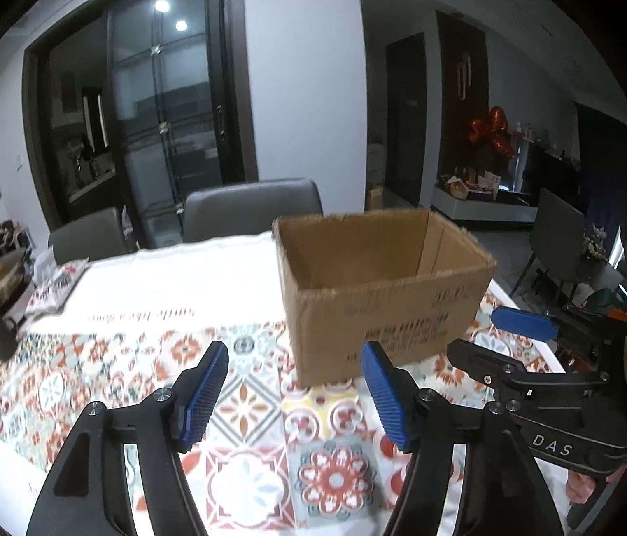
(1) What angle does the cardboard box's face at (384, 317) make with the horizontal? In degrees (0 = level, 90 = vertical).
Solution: 89 degrees
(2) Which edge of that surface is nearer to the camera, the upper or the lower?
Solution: the upper edge
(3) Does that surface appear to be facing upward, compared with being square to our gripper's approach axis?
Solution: no
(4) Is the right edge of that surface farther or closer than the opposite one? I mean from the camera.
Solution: farther
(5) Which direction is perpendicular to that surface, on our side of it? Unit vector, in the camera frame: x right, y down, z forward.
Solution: (0.21, 0.57, -0.80)
